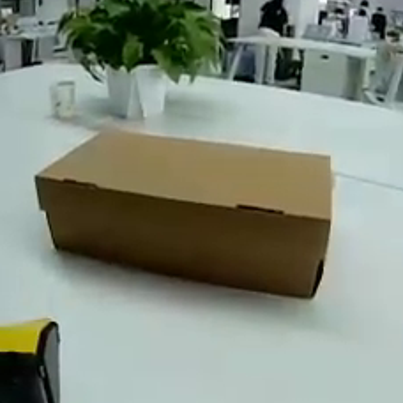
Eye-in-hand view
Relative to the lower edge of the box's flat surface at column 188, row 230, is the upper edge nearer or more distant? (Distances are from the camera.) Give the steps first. Normal (right, down, forward): x=-0.29, y=0.50, z=-0.82
Result: Nearer.
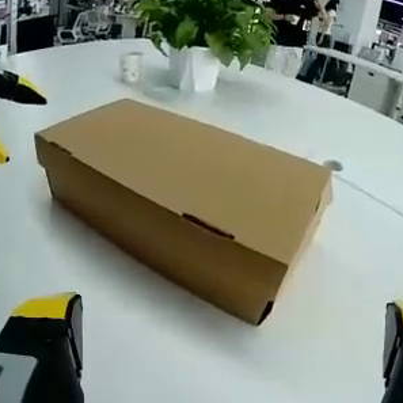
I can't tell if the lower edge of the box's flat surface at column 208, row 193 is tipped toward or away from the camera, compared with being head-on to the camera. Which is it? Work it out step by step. Normal (right, down, forward): x=0.09, y=-0.78, z=-0.62
Result: Toward the camera.
